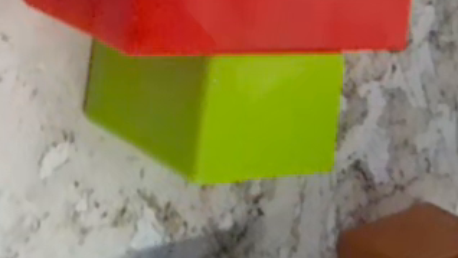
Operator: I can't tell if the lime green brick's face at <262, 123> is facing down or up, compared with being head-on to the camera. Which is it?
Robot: Down.
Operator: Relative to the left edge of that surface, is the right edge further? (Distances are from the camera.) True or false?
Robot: True.
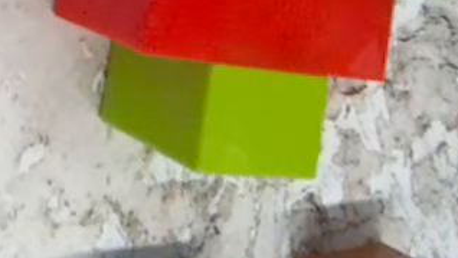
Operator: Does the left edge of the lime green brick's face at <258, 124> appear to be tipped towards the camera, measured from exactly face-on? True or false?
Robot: True.
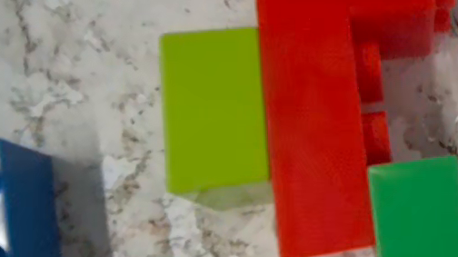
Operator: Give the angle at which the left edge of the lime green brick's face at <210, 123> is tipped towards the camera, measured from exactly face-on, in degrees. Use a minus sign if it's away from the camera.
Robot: -17
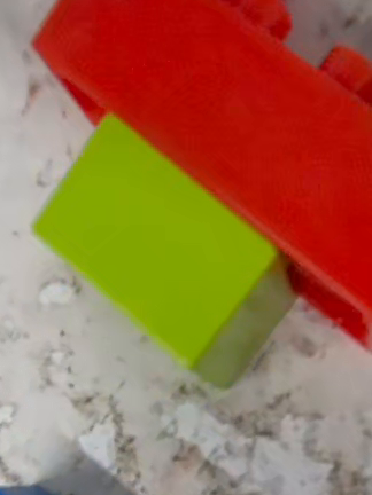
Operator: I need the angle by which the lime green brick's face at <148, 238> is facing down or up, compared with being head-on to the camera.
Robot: 17° up.
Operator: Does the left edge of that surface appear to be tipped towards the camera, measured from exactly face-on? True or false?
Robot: False.
